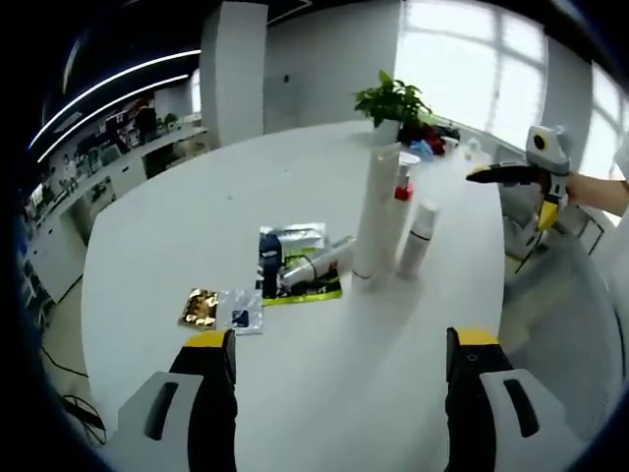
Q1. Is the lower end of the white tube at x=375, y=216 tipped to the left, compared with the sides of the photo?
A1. yes

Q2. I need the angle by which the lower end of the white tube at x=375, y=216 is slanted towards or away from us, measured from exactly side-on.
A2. 39° away

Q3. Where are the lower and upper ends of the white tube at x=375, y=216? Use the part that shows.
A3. x=360, y=290 and x=386, y=141

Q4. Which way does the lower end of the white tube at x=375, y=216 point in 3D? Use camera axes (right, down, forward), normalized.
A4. x=0.04, y=0.77, z=0.64

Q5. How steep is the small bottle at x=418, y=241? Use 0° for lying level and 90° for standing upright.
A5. 87°

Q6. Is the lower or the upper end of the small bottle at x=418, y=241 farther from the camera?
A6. lower

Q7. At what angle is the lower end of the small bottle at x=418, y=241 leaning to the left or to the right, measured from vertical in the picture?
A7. 20° left

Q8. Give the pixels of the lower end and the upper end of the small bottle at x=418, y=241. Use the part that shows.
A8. x=403, y=278 and x=431, y=203

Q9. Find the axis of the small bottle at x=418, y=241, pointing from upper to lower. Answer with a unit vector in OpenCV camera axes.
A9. x=0.00, y=0.81, z=0.59

